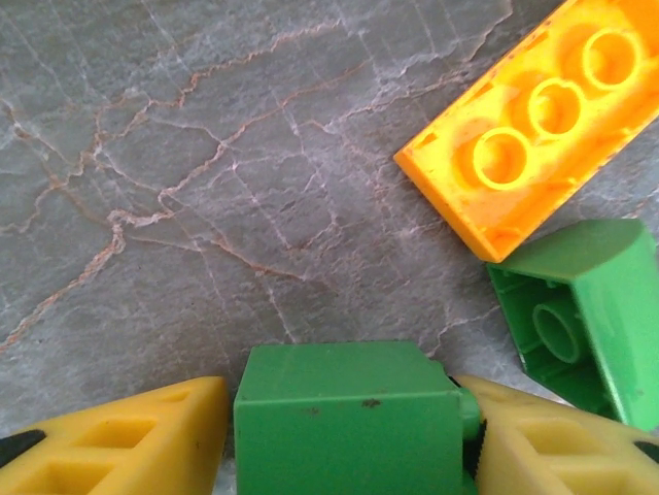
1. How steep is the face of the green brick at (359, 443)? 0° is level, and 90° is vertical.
4 degrees
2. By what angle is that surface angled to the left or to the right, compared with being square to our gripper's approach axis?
to the right by 4 degrees
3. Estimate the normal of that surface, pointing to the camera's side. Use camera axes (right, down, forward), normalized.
x=0.05, y=-0.01, z=-1.00
